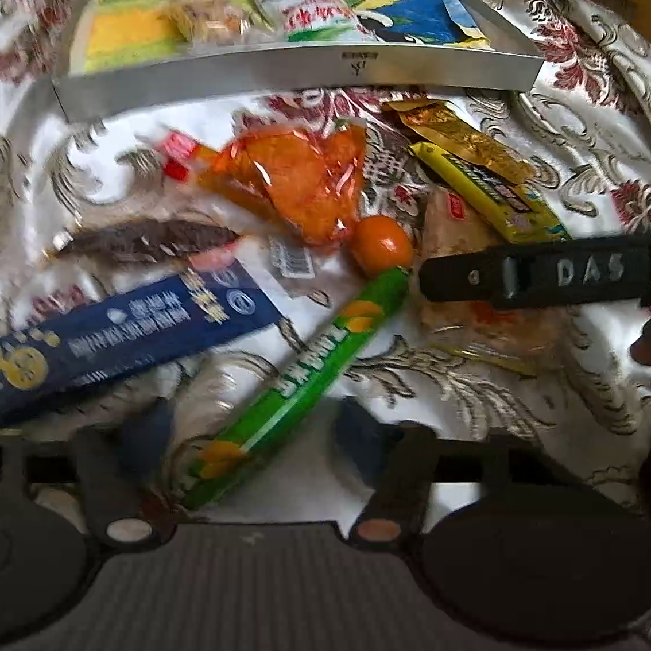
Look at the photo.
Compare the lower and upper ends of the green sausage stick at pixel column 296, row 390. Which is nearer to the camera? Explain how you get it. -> Ends: upper column 405, row 269; lower column 182, row 504
Axis, lower to upper (right, down, forward): (0.62, -0.64, 0.45)
Result: the lower end
